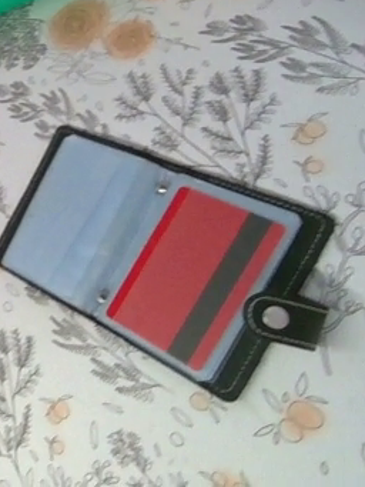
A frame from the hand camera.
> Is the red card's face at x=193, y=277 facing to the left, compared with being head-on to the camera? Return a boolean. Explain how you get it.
Normal (right, down, forward): x=-0.24, y=-0.23, z=-0.94
Result: true
